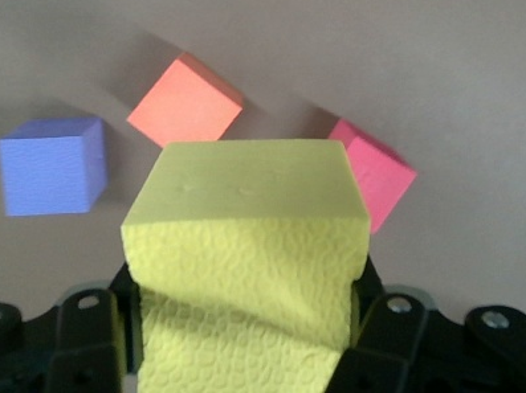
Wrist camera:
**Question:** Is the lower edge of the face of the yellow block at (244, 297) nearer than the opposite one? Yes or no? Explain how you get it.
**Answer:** Normal (right, down, forward): x=-0.01, y=0.40, z=-0.92
Result: no

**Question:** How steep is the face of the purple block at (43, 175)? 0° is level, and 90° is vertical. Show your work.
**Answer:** Normal (right, down, forward): x=0.06, y=0.38, z=-0.92
Up: x=0.04, y=0.38, z=-0.92
Result: 1 degree

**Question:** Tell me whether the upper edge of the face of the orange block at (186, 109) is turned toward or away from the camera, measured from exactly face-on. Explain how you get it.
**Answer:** Normal (right, down, forward): x=0.04, y=0.38, z=-0.92
Result: toward the camera

